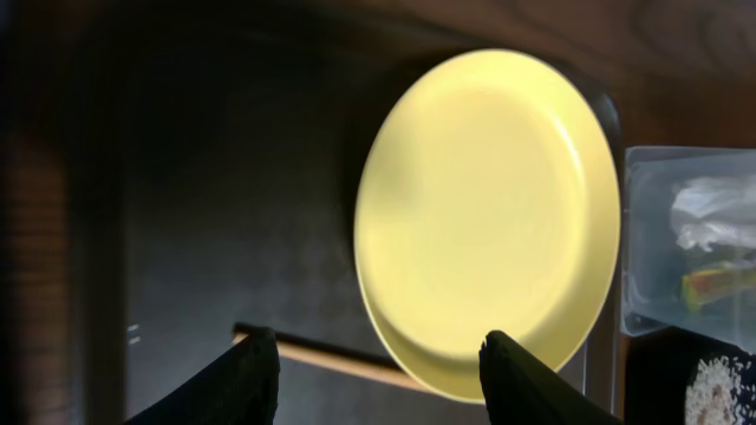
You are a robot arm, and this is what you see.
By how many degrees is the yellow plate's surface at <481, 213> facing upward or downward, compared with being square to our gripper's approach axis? Up by 24°
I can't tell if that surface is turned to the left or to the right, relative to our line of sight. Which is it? Right
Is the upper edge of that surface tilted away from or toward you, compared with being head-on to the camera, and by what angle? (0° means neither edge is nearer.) Toward by 3°
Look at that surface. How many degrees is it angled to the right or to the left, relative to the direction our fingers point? Right by 29°
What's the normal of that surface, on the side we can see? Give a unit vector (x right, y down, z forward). x=0.45, y=0.04, z=-0.89
